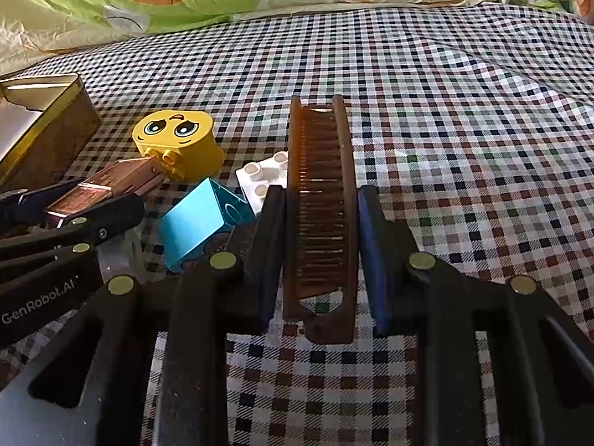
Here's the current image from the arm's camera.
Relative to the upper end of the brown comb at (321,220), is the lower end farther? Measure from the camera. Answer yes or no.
No.
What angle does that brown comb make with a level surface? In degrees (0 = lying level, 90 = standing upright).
14°.
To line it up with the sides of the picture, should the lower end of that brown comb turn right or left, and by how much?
Turn it right by 2°.
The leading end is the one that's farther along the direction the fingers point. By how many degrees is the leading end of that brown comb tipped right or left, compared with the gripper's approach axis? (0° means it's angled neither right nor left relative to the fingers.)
Right by 2°.
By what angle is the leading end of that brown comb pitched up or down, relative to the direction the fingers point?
Up by 35°.
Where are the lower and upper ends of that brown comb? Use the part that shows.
(317,343) and (325,95)
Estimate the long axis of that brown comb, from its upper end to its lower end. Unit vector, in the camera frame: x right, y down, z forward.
x=-0.06, y=0.94, z=-0.34
